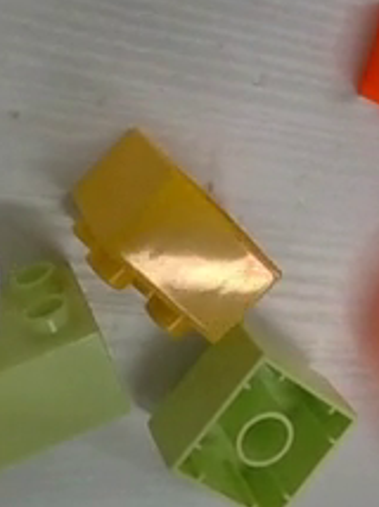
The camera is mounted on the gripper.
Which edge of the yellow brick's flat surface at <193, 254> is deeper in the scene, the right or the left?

Right.

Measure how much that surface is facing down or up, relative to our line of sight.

22° down.

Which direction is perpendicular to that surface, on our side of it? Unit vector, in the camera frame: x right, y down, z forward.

[0.24, 0.36, -0.90]

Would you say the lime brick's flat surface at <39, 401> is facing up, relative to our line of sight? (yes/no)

No.

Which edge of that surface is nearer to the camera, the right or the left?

Left.

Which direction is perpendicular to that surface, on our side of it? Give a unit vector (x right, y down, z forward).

[0.34, 0.47, -0.82]

